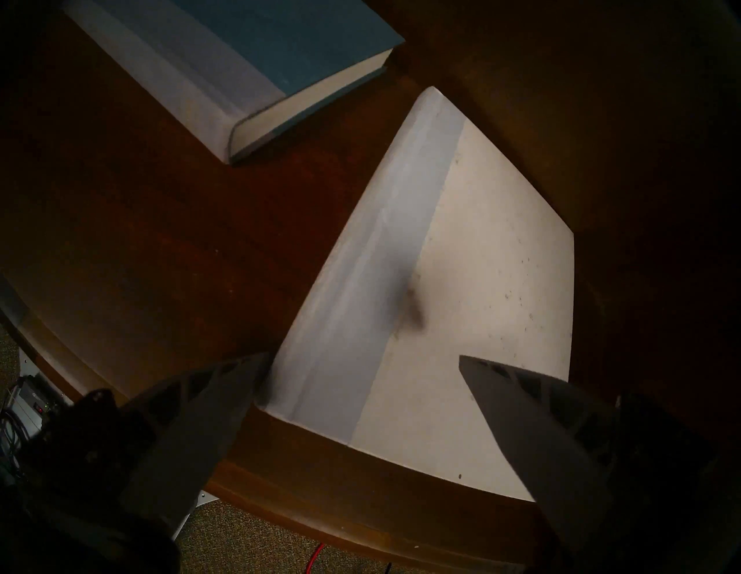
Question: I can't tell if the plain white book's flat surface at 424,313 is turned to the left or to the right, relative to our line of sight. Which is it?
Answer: To the right

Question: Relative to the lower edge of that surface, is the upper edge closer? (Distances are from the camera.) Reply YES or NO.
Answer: NO

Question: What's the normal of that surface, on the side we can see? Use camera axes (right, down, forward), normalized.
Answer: x=0.49, y=-0.21, z=-0.84

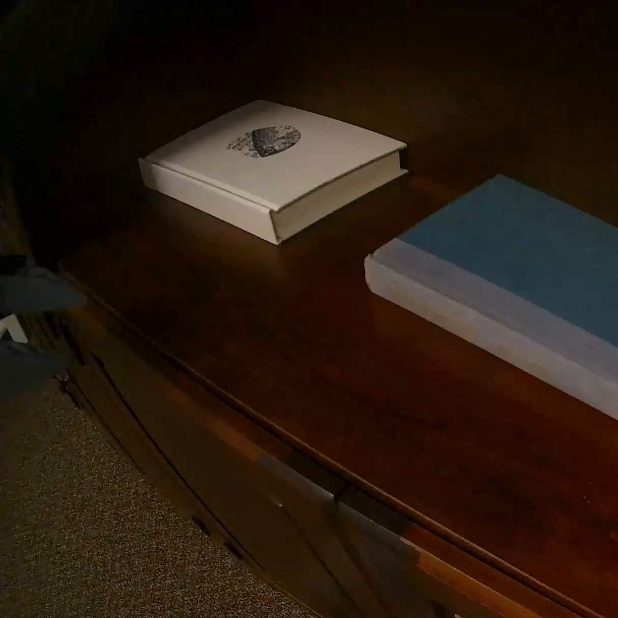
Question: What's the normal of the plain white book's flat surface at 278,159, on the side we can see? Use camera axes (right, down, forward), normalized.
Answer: x=-0.21, y=-0.76, z=-0.61

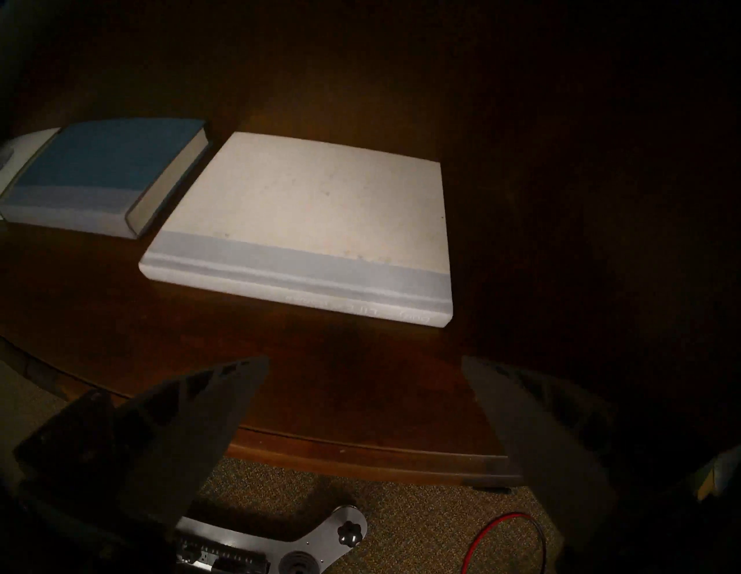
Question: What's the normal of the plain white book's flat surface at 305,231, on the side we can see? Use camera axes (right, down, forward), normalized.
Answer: x=0.13, y=-0.54, z=-0.83

